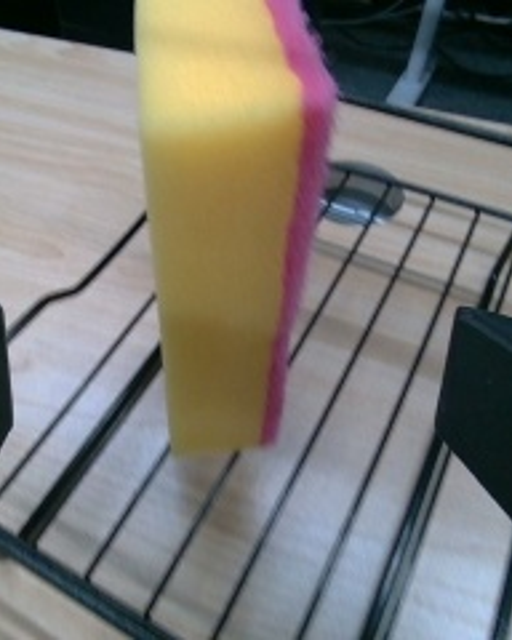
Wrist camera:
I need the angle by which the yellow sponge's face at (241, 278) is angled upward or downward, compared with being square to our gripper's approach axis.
downward by 32 degrees

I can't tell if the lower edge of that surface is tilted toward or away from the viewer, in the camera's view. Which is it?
away from the viewer

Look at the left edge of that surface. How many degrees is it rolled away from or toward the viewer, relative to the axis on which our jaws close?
0 degrees

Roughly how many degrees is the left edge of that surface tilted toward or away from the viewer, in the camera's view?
toward the viewer by 6 degrees

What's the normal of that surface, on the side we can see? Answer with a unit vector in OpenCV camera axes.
(0.09, 0.76, -0.64)

